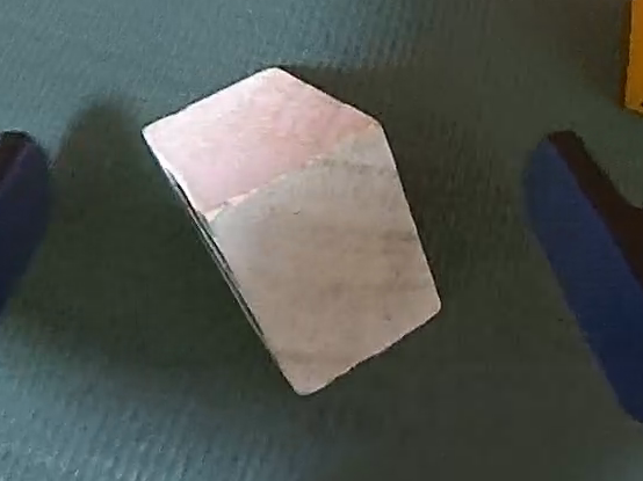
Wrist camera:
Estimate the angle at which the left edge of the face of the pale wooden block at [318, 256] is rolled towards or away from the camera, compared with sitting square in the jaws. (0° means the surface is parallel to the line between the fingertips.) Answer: 21 deg towards
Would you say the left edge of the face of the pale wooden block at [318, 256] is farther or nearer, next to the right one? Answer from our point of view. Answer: nearer
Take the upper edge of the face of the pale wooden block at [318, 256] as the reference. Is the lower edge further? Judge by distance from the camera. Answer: yep
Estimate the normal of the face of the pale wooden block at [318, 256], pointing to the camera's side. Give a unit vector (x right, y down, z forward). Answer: (0.41, 0.45, -0.79)
